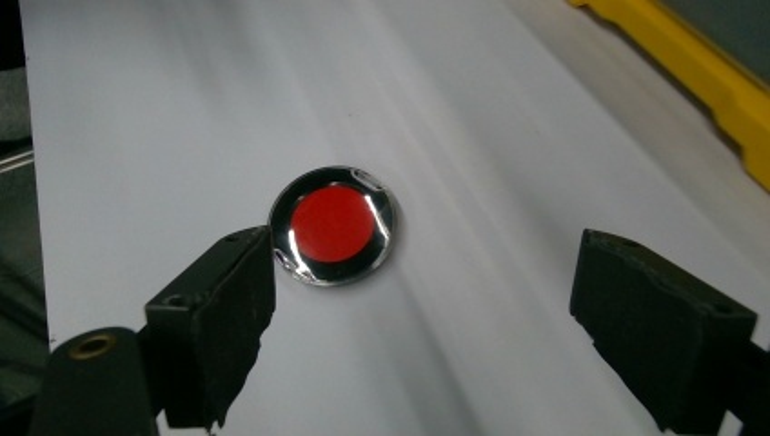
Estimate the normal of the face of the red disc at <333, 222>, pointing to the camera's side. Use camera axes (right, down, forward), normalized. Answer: x=-0.07, y=-0.45, z=-0.89
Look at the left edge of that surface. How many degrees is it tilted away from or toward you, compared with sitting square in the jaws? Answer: 5° away
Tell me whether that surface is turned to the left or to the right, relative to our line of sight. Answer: Left
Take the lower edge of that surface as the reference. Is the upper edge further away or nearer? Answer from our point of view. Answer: Further away
